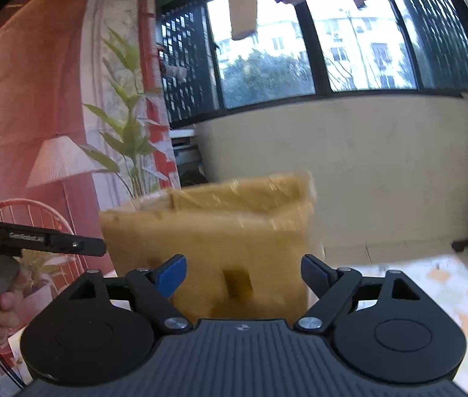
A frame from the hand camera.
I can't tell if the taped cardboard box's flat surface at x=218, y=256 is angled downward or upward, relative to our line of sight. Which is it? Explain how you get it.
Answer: Normal (right, down, forward): (-0.39, 0.25, -0.89)
Result: Downward
